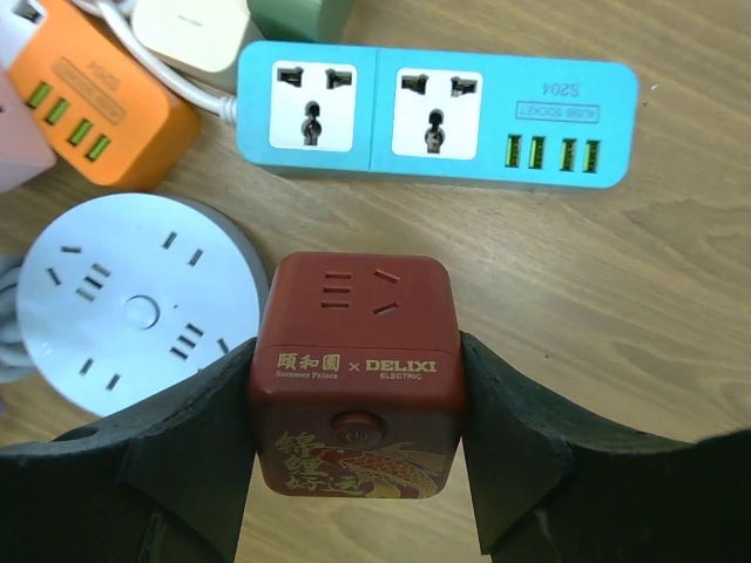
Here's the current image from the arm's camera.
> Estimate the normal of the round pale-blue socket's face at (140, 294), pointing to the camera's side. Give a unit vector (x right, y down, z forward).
x=0.05, y=0.13, z=-0.99
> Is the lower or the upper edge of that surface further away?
lower
